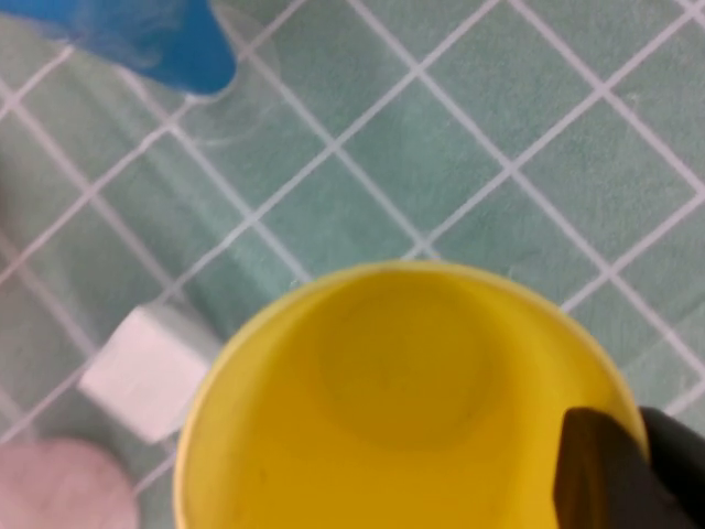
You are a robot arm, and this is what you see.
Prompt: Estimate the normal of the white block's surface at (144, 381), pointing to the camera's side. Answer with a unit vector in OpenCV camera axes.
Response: x=-0.08, y=-0.02, z=-1.00

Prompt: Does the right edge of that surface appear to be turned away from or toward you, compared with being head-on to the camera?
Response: Toward.

